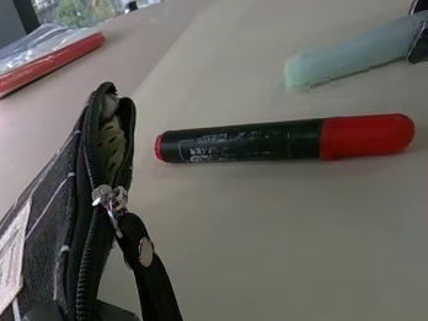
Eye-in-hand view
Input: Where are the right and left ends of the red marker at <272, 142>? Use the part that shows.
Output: <414, 133> and <155, 149>
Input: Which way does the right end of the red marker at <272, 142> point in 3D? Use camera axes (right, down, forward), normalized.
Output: (0.90, 0.00, -0.44)
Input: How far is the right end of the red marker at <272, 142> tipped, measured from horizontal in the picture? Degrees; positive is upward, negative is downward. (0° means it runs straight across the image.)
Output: 4
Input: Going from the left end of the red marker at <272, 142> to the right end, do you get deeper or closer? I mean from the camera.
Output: Closer.
